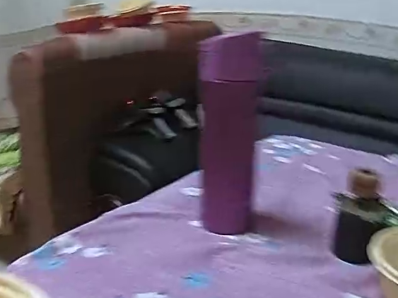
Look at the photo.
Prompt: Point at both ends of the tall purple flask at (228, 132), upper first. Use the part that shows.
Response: (228, 31) and (228, 234)

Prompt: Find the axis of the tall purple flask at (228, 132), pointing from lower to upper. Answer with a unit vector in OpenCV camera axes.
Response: (-0.04, -0.94, -0.33)

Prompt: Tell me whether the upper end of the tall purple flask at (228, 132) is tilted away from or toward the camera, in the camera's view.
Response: toward

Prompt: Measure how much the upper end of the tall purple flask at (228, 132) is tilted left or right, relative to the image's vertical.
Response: 0 deg

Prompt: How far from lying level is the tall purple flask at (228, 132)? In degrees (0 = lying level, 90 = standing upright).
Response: 89 deg

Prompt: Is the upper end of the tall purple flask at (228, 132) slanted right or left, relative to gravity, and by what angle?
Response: left by 1 deg

